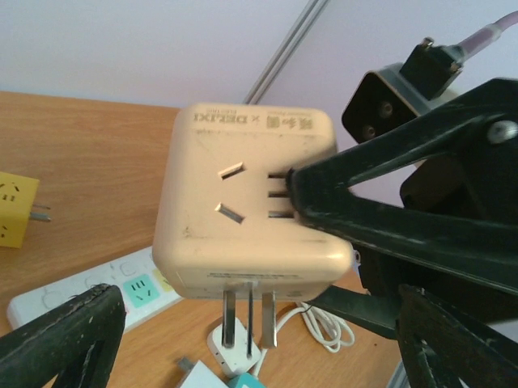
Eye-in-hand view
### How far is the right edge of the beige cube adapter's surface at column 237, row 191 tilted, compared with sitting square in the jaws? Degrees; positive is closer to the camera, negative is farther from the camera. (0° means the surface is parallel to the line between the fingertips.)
-4

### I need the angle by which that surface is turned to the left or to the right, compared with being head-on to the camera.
0 deg.

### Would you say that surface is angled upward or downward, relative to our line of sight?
Up.

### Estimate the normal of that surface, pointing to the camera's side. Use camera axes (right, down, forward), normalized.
(0.07, -0.45, -0.89)

